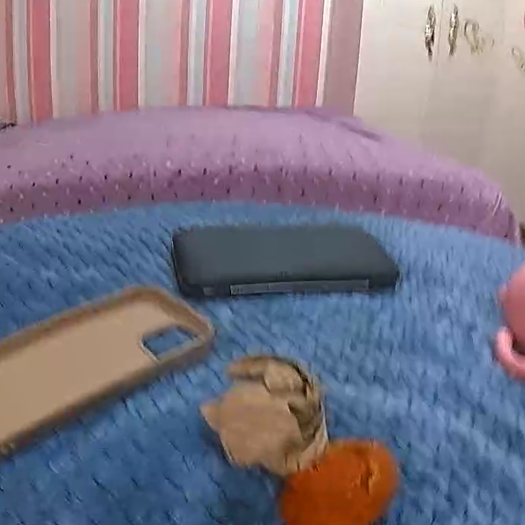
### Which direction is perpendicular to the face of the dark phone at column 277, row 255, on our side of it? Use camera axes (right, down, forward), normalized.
(0.09, -0.84, -0.53)

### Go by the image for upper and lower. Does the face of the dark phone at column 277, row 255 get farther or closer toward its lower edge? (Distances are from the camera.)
closer

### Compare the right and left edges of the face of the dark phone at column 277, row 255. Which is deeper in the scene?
the right edge

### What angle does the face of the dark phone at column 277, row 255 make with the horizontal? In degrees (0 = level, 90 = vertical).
10°

